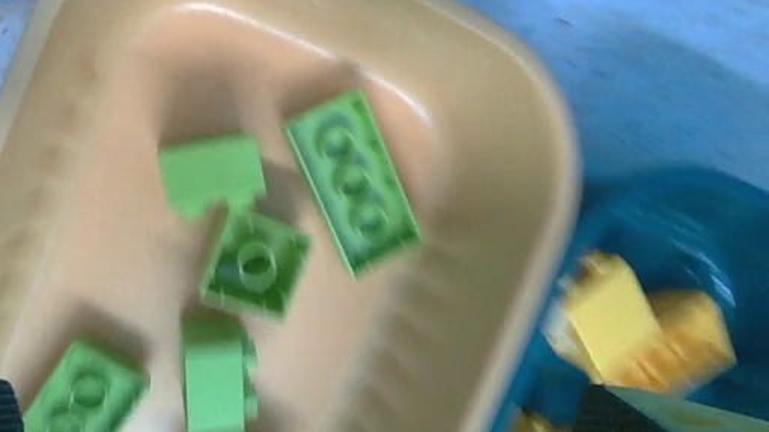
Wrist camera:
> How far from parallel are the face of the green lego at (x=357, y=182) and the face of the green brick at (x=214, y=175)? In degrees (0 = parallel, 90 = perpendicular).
4°.
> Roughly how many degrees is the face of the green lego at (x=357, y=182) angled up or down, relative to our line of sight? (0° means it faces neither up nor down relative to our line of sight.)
Down by 9°.
